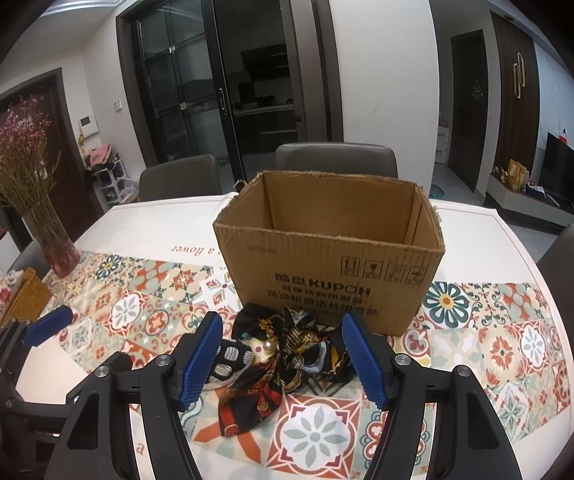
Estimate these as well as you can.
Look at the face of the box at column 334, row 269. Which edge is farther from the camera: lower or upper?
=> Lower
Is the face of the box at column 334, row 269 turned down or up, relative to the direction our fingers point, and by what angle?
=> 29° down
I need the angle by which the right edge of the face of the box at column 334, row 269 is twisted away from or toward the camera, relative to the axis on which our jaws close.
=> 19° toward
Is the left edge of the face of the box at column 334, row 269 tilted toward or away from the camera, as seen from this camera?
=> Away
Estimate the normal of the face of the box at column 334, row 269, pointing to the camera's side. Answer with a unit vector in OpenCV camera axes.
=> [-0.31, 0.61, -0.73]
